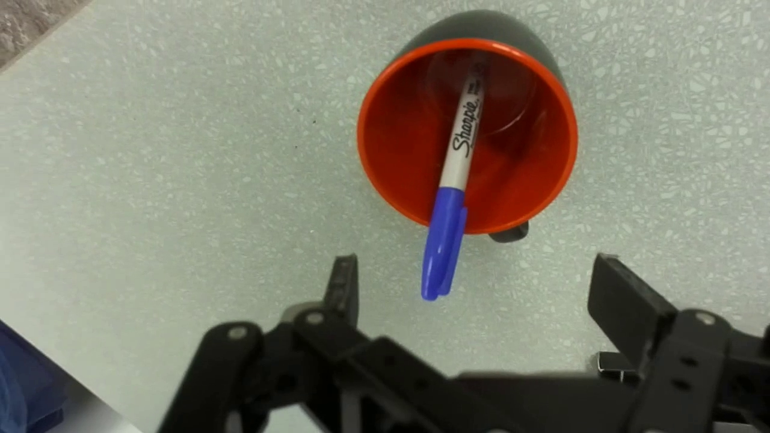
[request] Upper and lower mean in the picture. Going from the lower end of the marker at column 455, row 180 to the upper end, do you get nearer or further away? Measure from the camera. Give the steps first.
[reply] Ends: upper column 478, row 52; lower column 432, row 301
Axis, lower to upper (right, down, forward): [0.20, -0.96, 0.19]
Result: further away
